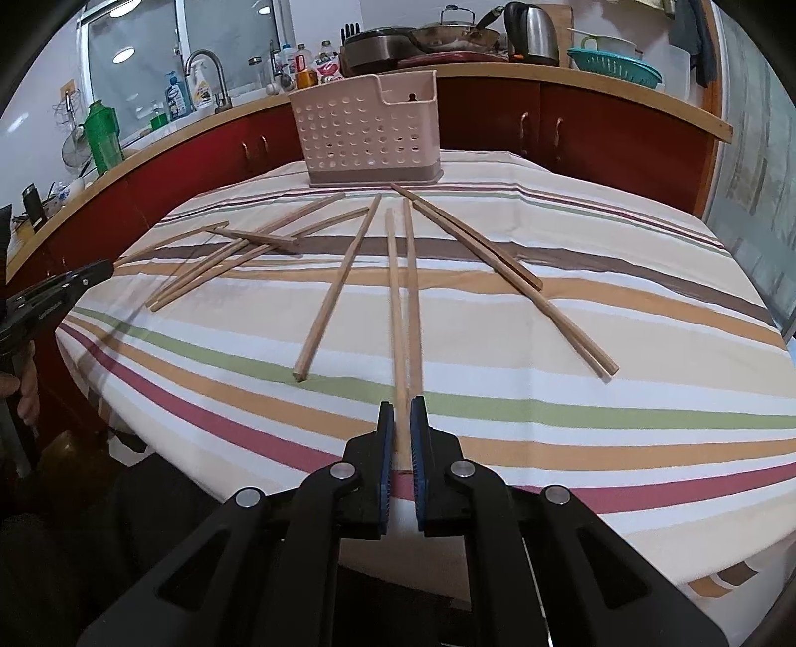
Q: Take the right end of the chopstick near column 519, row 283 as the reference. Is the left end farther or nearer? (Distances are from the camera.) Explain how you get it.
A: Ends: left column 413, row 202; right column 613, row 375
Axis, right to left (right, down, forward): (-0.40, -0.62, 0.68)
Result: farther
